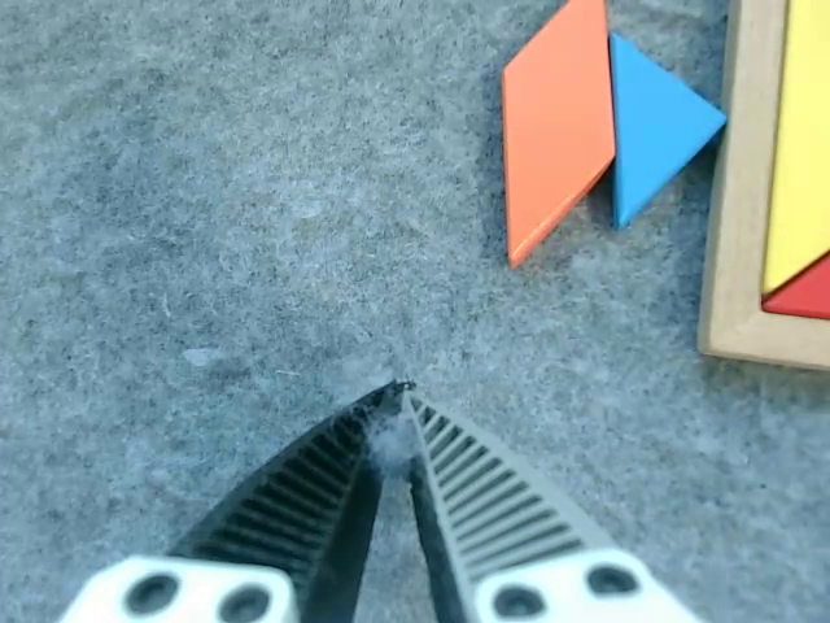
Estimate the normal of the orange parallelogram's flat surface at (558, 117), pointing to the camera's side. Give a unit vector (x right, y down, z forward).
x=-0.23, y=-0.18, z=-0.96

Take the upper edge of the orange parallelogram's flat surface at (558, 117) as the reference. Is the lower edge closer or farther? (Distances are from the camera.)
closer

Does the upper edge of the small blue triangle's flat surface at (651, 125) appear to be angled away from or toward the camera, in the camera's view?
away

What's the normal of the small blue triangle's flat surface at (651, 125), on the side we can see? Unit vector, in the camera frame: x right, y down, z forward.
x=-0.17, y=-0.16, z=-0.97

